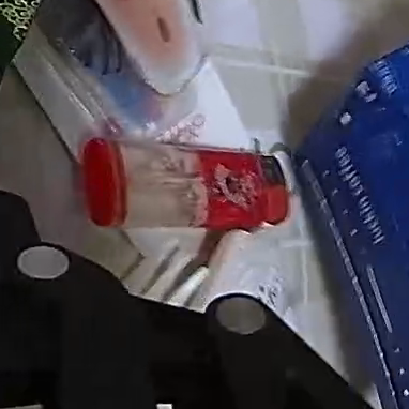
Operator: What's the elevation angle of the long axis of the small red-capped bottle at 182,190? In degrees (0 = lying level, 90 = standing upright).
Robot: 2 degrees.
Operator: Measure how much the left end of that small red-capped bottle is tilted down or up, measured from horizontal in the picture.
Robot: 7 degrees up.
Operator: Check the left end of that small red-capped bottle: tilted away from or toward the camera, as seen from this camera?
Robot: Toward the camera.
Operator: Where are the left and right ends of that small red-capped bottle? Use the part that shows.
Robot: 73,174 and 292,202
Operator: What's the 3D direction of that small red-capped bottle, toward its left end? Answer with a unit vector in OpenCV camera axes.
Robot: x=-0.68, y=-0.09, z=-0.73
